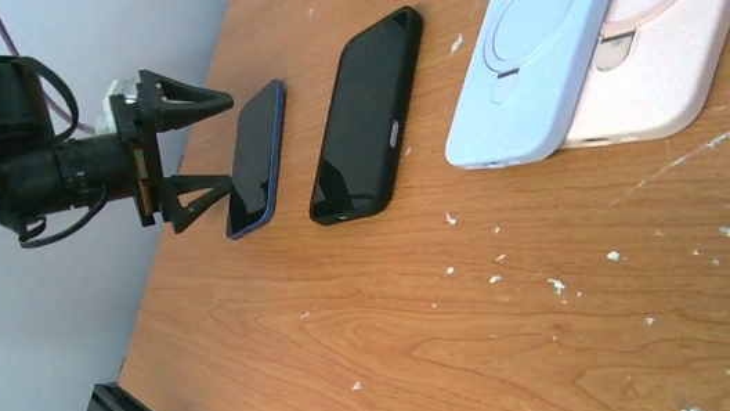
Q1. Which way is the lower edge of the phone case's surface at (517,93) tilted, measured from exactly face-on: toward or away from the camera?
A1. toward

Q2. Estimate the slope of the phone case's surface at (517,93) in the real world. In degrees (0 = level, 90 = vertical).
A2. 8°

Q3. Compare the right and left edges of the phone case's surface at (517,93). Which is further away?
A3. left

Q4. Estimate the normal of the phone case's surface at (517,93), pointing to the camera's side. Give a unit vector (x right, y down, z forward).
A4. x=-0.79, y=-0.33, z=-0.52

